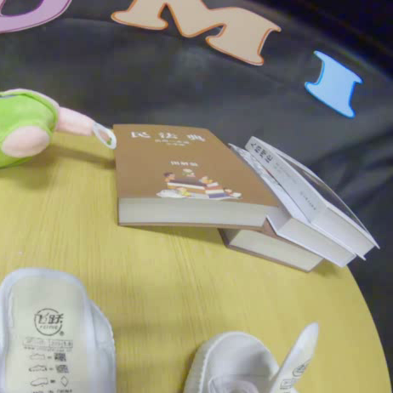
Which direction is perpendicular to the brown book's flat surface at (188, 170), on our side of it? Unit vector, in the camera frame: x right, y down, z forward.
x=0.19, y=-0.83, z=-0.53
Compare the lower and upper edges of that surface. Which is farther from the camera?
the upper edge
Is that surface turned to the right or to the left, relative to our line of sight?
to the right
